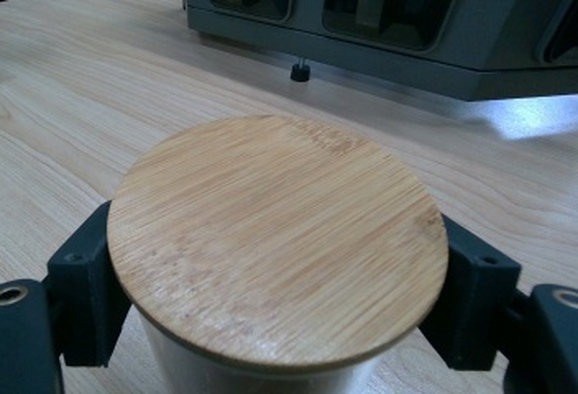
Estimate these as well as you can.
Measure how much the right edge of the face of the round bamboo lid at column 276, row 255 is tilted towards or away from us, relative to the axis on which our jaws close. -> 0 degrees.
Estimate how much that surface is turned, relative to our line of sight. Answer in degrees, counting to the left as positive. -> -7
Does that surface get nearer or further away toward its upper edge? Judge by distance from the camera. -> Further away.
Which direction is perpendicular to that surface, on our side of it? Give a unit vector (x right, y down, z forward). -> [0.12, -0.71, -0.69]
